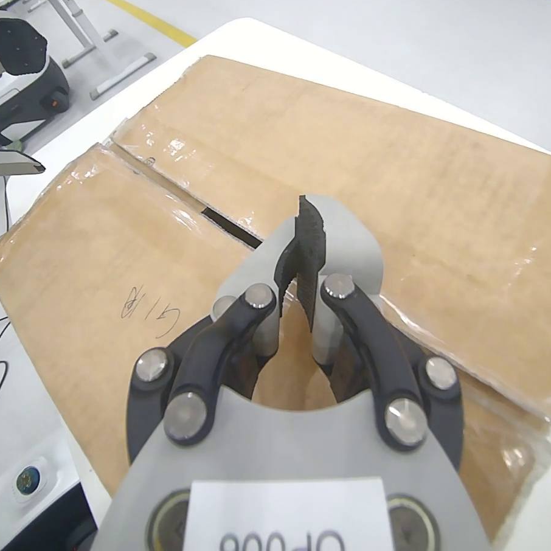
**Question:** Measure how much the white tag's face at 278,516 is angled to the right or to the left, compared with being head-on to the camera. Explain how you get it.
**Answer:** Normal (right, down, forward): x=-0.06, y=-0.62, z=-0.78
Result: 3° left

